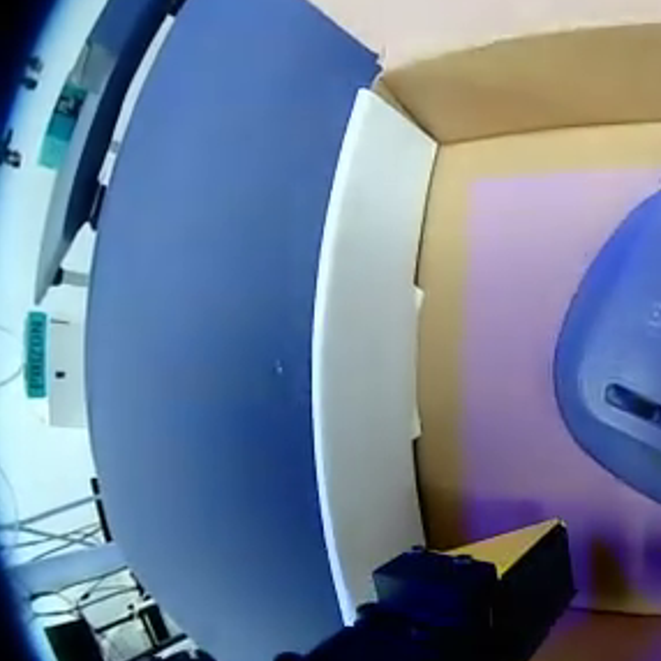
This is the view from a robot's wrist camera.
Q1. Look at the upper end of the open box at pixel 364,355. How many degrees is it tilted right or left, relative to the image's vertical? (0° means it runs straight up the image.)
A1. 1° right

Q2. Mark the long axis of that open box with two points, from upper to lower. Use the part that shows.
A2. 403,96 and 395,616

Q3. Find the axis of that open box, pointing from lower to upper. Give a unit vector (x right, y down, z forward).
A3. [0.04, -1.00, 0.03]

